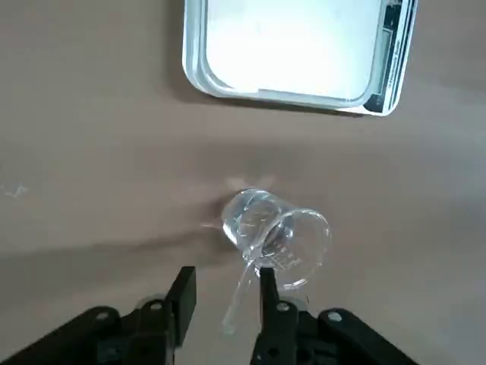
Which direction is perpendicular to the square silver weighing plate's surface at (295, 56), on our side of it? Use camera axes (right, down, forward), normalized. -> x=0.41, y=0.24, z=-0.88
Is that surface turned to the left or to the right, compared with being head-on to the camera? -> right
